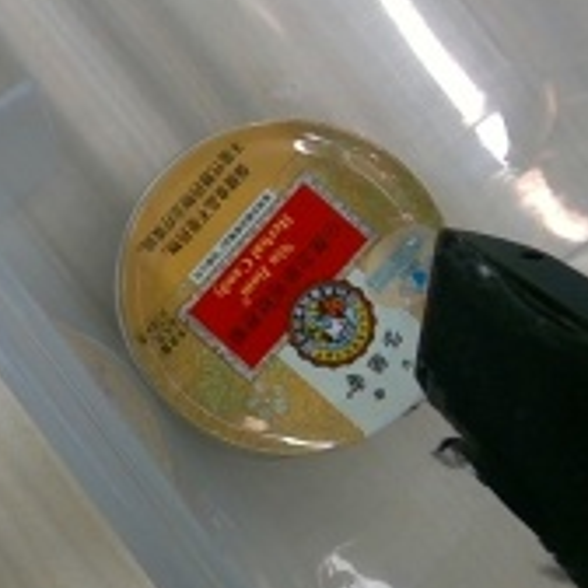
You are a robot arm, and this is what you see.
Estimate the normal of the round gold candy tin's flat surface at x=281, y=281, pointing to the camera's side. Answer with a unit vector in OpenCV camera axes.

[0.25, 0.06, -0.97]

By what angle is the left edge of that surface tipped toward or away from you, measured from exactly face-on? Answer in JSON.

{"direction": "toward", "degrees": 14}

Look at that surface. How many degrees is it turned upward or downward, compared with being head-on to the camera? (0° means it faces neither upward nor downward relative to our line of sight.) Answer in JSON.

{"direction": "down", "degrees": 2}

